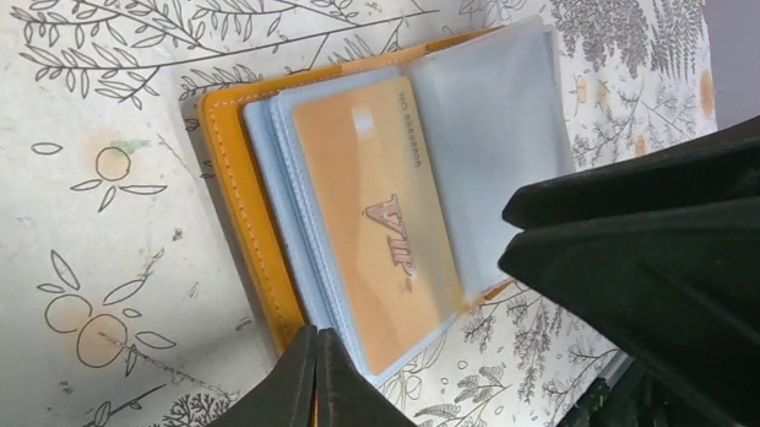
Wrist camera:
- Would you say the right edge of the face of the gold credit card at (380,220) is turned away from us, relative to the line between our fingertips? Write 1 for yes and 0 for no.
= 1
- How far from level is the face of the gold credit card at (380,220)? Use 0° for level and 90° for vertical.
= 2°
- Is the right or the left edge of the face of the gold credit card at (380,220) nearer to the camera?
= The left edge
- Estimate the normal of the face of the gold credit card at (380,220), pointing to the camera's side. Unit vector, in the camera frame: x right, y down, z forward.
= x=0.75, y=-0.07, z=-0.66
